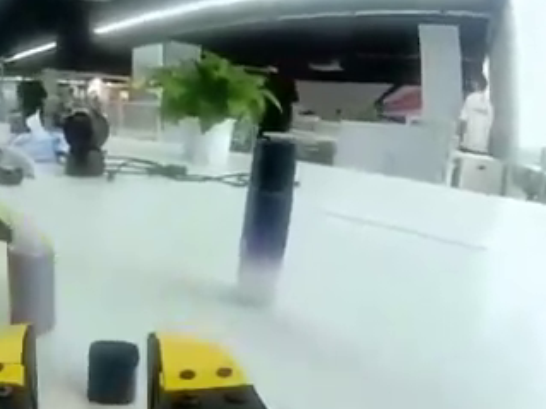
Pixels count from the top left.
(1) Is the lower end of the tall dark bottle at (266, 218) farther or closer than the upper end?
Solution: Farther
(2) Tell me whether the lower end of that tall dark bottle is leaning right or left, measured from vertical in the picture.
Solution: Left
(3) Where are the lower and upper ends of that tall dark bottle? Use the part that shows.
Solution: (251, 300) and (276, 135)
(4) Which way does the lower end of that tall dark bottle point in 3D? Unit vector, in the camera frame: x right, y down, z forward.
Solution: (-0.13, 0.97, 0.22)
